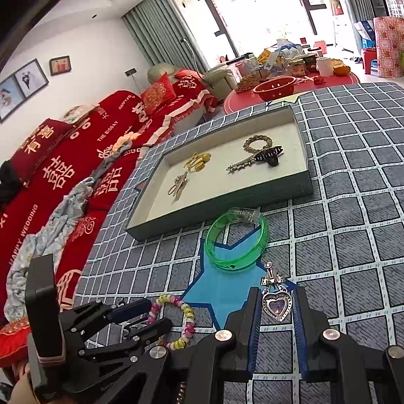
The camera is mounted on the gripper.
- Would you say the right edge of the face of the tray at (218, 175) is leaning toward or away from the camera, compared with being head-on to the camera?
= toward
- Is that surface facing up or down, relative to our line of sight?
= up
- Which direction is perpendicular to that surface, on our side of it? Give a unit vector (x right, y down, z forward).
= x=-0.53, y=-0.64, z=-0.55
